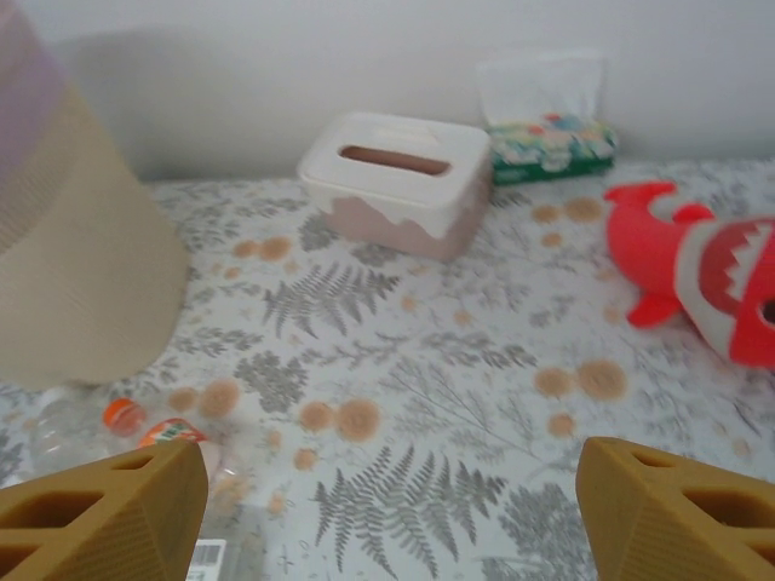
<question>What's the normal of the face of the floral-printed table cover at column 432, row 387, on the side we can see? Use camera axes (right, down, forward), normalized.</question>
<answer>[-0.20, -0.58, -0.79]</answer>
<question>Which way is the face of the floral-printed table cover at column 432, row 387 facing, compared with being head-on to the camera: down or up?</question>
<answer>Up.</answer>
